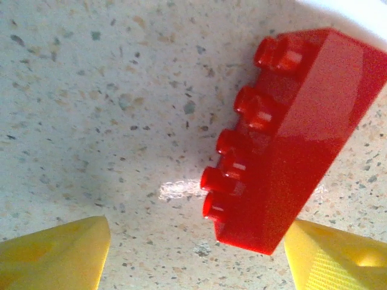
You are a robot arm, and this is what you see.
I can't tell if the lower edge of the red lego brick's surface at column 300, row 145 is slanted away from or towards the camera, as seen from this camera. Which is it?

Away from the camera.

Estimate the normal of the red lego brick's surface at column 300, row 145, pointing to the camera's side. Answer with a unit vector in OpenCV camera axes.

(-0.05, 0.39, -0.92)

